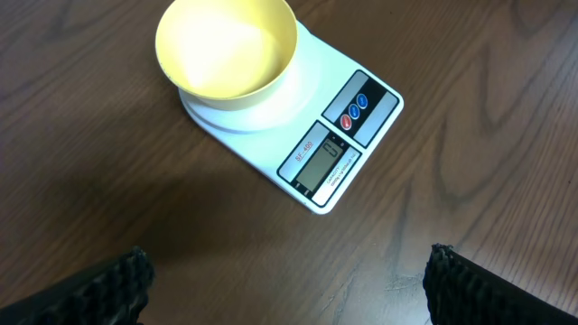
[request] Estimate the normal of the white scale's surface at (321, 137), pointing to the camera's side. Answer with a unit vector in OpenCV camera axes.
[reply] [0.08, -0.23, -0.97]
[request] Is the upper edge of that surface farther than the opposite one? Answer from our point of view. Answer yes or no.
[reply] yes
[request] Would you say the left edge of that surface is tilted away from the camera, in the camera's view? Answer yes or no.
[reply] no
